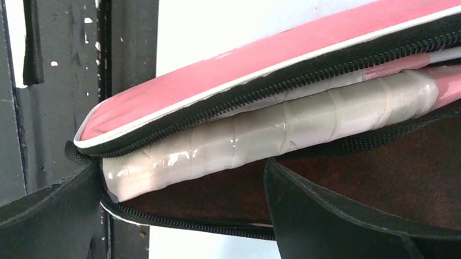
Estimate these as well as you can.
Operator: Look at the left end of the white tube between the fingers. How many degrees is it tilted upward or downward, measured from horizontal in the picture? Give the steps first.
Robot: Ends: left [105, 180]; right [436, 83]
Result: Down by 16°
